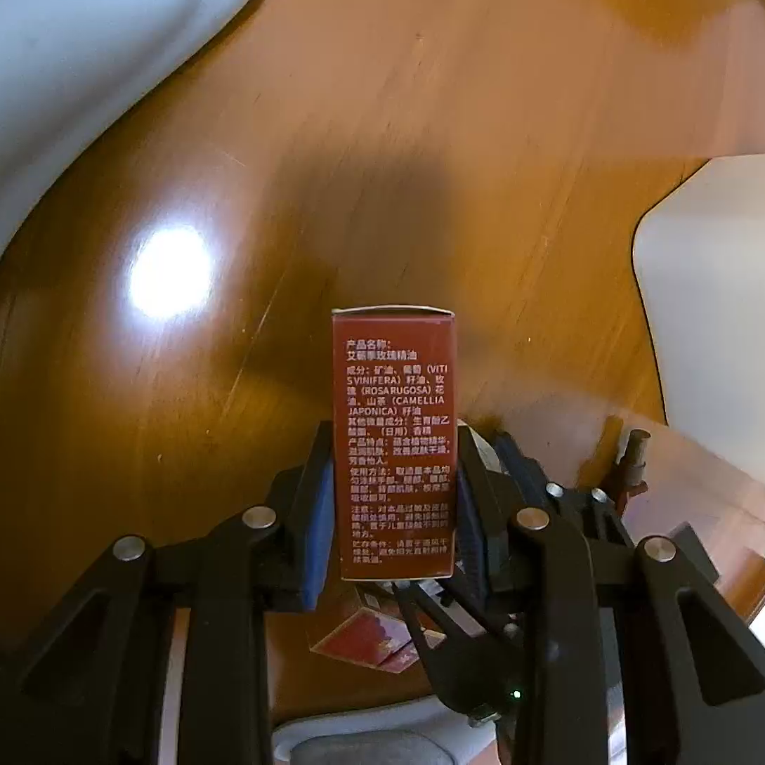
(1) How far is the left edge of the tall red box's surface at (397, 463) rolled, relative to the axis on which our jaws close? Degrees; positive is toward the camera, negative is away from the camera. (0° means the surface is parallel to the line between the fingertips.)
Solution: -1
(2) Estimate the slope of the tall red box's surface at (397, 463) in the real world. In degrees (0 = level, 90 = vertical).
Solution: 27 degrees.
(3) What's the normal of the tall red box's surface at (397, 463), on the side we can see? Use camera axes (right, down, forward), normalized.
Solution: [-0.01, 0.00, -1.00]
